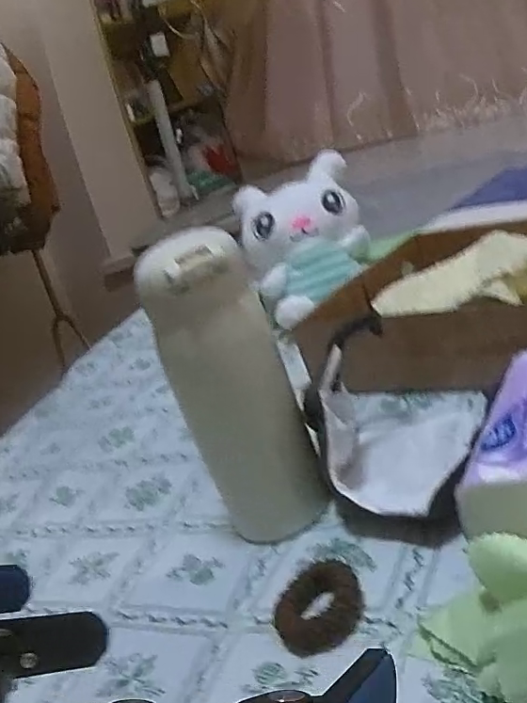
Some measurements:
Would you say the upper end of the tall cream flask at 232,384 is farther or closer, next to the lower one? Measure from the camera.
Closer.
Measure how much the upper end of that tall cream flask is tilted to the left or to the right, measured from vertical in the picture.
To the left by 20°.
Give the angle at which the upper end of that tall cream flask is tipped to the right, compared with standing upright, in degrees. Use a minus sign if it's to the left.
4
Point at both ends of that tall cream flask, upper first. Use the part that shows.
182,231 and 291,535
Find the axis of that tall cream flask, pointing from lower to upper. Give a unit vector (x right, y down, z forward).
[-0.31, -0.91, -0.29]
